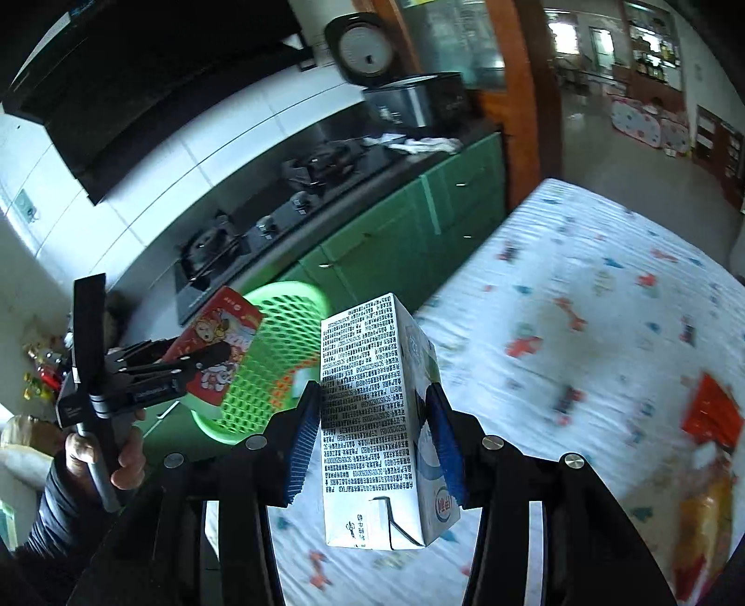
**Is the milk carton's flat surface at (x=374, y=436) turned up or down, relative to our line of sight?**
Up.

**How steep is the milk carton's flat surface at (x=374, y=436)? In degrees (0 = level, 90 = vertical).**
11°.

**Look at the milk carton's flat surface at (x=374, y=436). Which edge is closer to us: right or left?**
Right.

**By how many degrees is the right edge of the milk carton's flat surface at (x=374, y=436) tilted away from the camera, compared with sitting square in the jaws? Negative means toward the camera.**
-30

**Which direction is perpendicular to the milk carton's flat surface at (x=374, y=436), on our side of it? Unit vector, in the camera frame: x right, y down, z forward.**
(-0.49, -0.50, -0.72)

